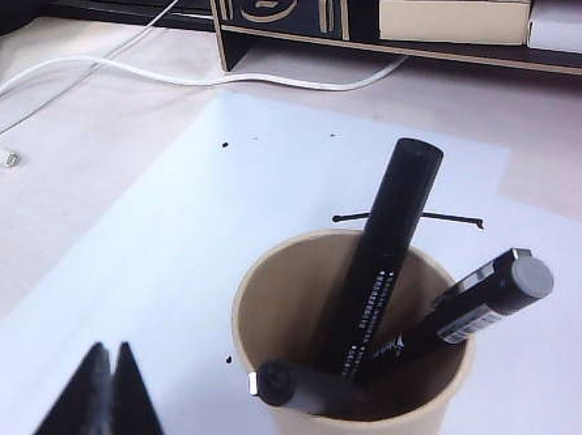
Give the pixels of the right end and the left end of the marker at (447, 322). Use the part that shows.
(543, 262) and (355, 379)
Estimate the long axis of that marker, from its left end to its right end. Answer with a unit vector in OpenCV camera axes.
(0.31, -0.46, -0.83)
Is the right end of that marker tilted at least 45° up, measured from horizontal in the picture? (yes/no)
no
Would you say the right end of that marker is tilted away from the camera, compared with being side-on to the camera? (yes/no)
no
